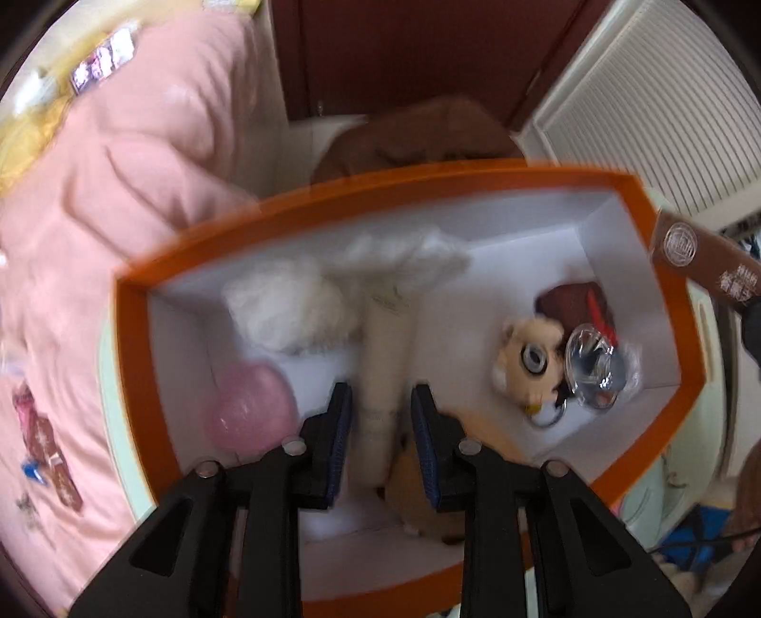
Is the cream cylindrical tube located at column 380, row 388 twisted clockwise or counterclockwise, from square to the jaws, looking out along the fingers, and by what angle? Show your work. Ends: upper column 393, row 288; lower column 366, row 486
Axis, lower to upper (right, down, forward): [0.13, -0.98, 0.17]
Fingers: [-0.02, -0.23, 0.97]
Result: 8 deg clockwise.
